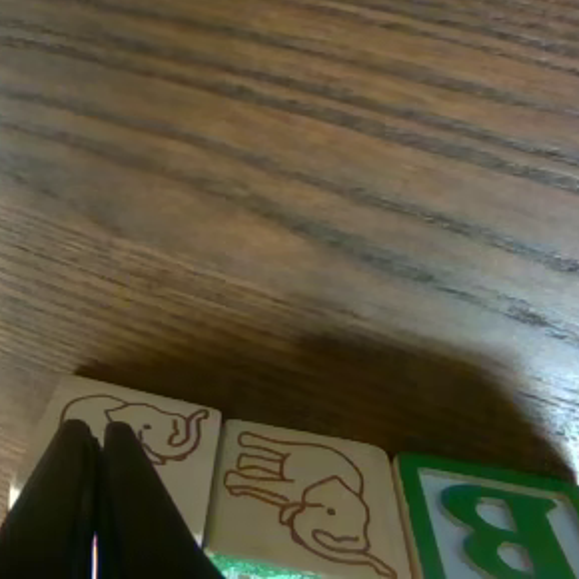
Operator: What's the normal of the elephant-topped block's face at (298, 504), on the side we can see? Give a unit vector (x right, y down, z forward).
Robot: (0.13, -0.86, -0.49)
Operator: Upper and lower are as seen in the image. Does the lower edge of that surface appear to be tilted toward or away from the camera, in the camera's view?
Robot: toward
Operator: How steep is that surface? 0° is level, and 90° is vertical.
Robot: 88°
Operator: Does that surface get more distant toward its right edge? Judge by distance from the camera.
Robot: yes
